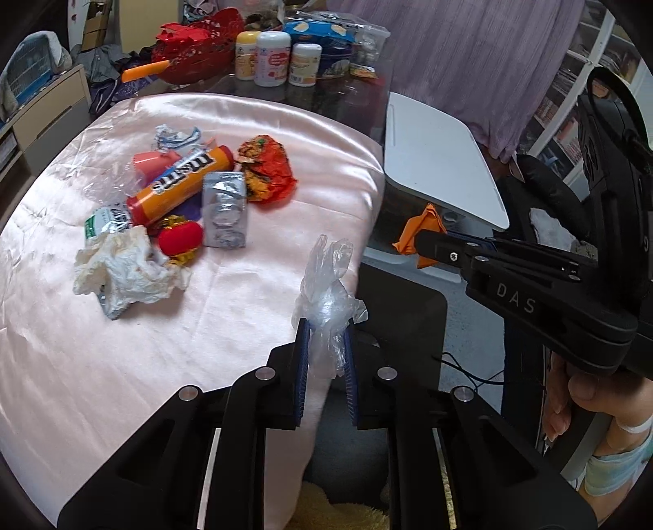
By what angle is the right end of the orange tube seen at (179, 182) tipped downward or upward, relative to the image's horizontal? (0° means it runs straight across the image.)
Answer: up by 38°
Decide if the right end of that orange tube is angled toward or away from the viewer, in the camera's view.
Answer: away
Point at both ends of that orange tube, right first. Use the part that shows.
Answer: (228, 148) and (133, 222)
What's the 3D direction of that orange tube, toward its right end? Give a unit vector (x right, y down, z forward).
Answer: [0.58, -0.68, 0.44]
